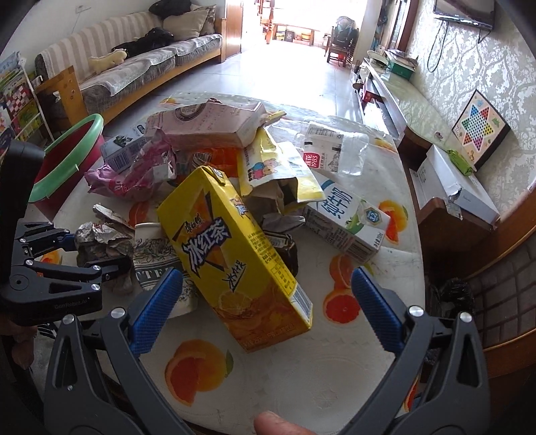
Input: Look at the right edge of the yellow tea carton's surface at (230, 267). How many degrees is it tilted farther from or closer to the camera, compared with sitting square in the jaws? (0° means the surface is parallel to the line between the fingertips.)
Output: closer to the camera by 15 degrees
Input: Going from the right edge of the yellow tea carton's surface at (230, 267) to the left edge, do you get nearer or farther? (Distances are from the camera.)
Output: farther
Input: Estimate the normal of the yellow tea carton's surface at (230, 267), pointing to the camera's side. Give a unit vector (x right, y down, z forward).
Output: (-0.25, 0.07, -0.97)
